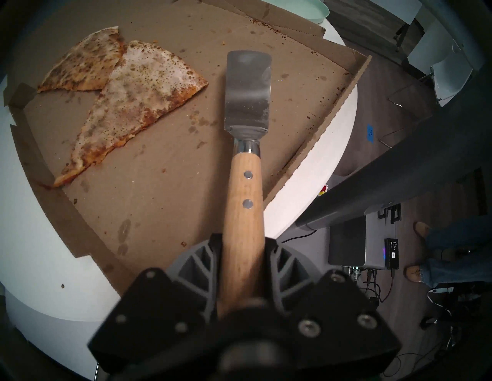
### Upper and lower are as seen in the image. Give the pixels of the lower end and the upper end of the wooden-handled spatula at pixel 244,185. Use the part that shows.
239,318 and 249,50

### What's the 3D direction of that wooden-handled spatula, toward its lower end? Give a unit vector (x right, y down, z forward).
x=-0.03, y=0.86, z=-0.52

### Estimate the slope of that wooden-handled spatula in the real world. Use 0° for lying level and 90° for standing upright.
12°

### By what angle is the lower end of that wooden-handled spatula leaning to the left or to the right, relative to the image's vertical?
2° left

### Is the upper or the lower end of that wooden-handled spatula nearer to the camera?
Lower

